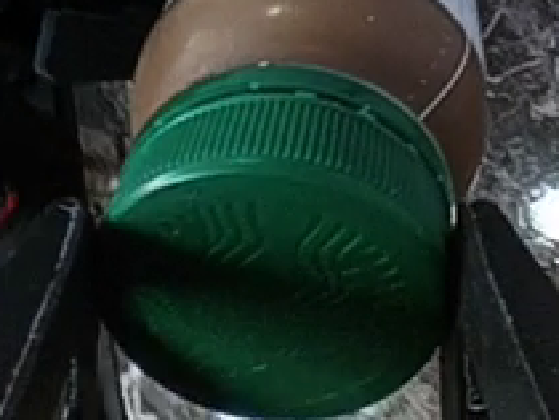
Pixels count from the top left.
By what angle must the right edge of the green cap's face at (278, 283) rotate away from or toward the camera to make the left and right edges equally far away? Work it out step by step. Normal (right, down, forward): x=-0.08, y=0.56, z=-0.82
Result: Turn it 6 degrees away from the camera
